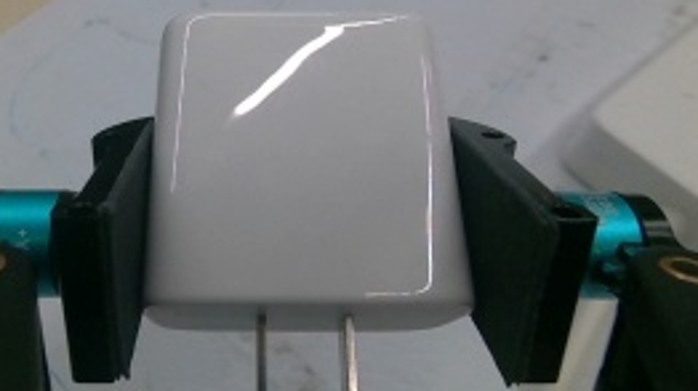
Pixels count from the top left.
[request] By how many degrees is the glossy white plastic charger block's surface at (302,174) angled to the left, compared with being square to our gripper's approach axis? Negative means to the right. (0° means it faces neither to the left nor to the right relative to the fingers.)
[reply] 0
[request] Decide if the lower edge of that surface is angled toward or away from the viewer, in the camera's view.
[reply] toward
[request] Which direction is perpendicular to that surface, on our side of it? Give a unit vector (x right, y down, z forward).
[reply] (0.16, -0.34, -0.93)
